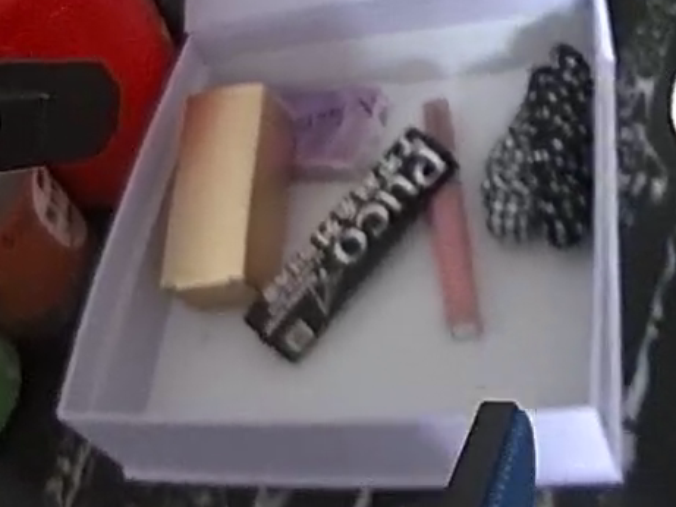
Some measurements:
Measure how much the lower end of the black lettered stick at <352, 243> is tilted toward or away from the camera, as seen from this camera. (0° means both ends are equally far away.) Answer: 6 degrees toward
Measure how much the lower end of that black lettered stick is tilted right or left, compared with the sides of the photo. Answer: 40 degrees left
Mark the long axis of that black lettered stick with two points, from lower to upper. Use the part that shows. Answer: <267, 346> and <440, 141>
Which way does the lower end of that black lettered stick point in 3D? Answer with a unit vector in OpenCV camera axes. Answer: x=-0.65, y=0.76, z=-0.08
